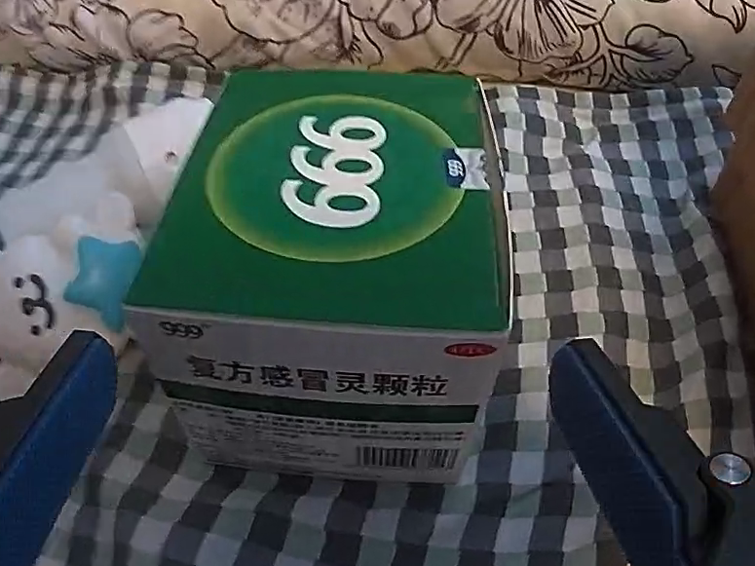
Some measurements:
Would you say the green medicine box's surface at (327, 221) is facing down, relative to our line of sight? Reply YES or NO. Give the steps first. Normal (right, down, forward): x=0.01, y=-0.62, z=-0.79
Result: NO
